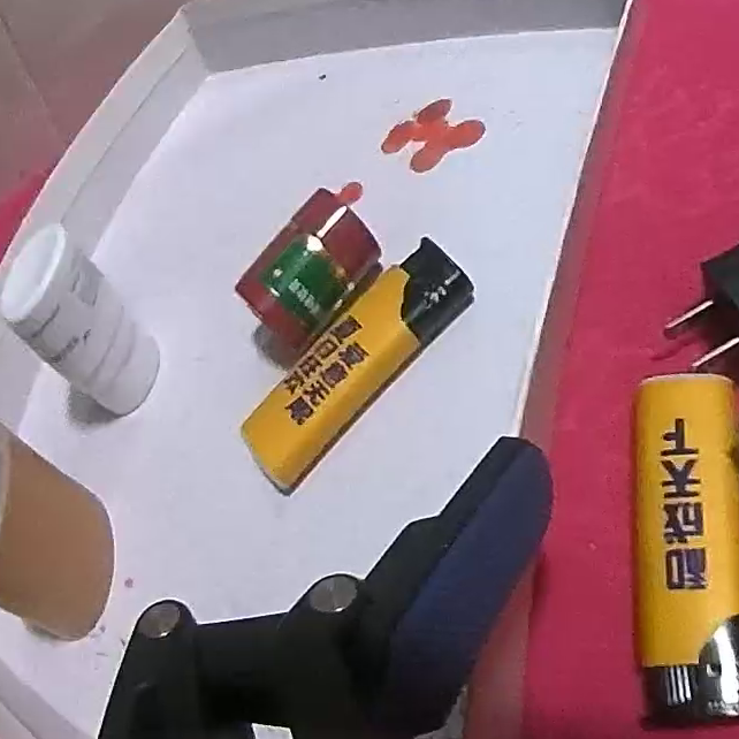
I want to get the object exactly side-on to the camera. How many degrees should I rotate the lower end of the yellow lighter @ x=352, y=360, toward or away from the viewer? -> Turn it away from the viewer by 1°
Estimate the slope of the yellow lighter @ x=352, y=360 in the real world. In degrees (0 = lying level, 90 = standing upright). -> 1°
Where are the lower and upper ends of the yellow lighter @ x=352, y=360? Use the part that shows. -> x=259, y=467 and x=452, y=258
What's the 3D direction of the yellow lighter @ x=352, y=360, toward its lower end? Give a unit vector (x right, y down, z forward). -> [-0.71, 0.71, -0.03]
